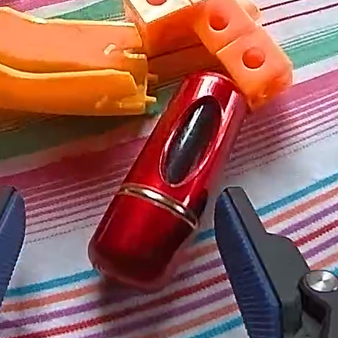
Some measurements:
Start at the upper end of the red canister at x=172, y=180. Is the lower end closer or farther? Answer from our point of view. Closer
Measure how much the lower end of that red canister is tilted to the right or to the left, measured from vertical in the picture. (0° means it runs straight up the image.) 27 degrees left
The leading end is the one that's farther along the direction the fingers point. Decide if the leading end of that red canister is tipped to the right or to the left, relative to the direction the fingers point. Right
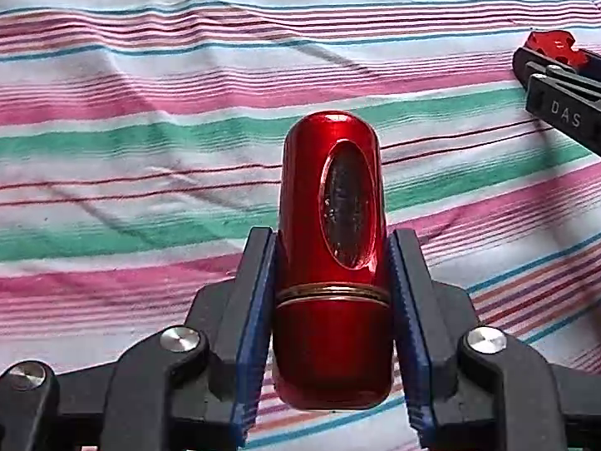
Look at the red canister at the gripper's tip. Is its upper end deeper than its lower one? Yes
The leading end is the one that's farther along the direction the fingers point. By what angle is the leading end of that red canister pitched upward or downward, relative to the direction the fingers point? 39 degrees up
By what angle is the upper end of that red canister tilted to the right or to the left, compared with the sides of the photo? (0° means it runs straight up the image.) 0 degrees
